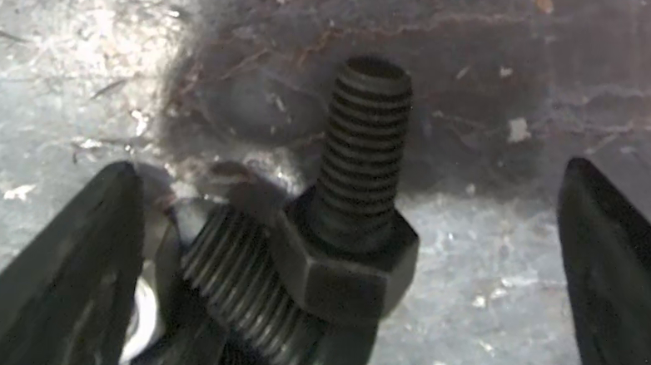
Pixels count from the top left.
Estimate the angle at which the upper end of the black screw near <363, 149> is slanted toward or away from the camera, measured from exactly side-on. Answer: Toward by 27 deg
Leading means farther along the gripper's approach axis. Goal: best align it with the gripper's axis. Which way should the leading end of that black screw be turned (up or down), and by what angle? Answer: Turn it down by 67 deg
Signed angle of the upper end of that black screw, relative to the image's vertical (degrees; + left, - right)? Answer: -11
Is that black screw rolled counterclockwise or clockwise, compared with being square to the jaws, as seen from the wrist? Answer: Clockwise
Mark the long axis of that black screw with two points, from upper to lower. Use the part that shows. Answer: <381, 58> and <344, 252>
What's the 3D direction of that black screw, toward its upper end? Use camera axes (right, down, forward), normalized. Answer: (0.18, -0.85, -0.49)
